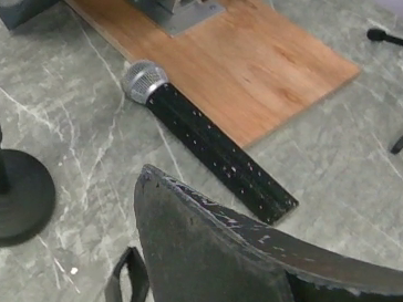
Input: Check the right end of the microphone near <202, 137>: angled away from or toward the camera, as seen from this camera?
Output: Toward
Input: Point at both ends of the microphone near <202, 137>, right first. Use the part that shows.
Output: <284, 216> and <129, 67>
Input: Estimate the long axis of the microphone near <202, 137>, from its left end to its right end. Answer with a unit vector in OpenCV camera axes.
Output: x=0.68, y=0.70, z=-0.21
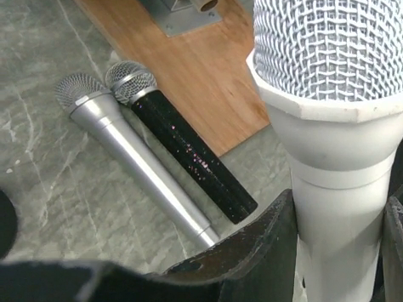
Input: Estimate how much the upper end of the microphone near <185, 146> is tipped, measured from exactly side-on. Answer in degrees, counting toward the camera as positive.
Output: -5
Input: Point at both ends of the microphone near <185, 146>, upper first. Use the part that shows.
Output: <114, 65> and <247, 216>
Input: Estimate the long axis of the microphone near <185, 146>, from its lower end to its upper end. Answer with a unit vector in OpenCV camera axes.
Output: x=-0.63, y=-0.78, z=0.04
